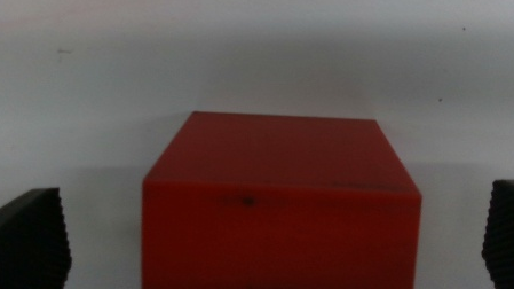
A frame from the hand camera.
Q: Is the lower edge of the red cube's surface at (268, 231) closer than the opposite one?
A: no
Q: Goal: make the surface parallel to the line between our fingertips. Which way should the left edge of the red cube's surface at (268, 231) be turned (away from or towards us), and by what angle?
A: turn it 1 deg towards us
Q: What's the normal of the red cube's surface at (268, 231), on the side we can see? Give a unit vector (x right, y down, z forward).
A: (-0.02, 0.28, -0.96)
